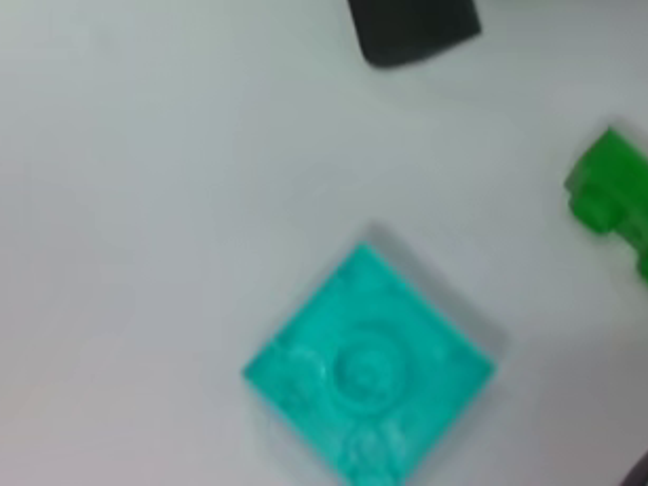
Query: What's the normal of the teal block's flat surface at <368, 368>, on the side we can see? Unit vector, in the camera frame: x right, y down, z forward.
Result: (0.03, -0.21, -0.98)
